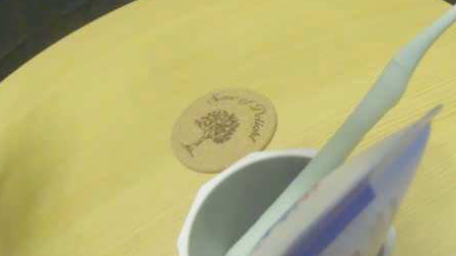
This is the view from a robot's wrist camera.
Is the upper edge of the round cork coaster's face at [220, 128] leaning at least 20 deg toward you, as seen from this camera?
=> no
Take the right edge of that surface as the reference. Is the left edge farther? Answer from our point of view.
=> yes
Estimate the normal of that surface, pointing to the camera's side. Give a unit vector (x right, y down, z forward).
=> (-0.28, -0.60, -0.75)
